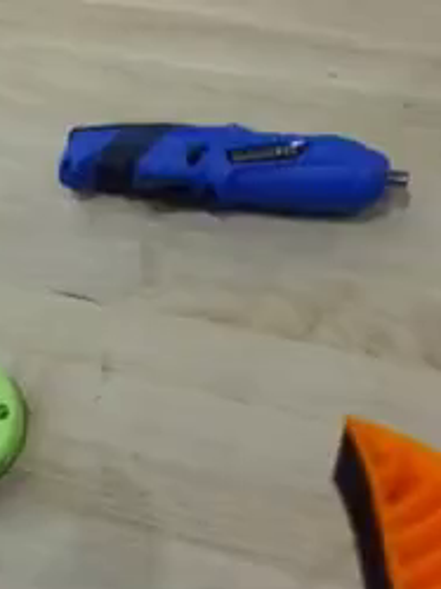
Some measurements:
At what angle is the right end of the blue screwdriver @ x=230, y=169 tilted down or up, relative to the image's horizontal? 5° down
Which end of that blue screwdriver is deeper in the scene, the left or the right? Left
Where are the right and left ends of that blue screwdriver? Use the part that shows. x=408, y=186 and x=60, y=154
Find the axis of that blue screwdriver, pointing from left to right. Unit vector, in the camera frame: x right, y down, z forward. x=0.98, y=0.14, z=-0.15
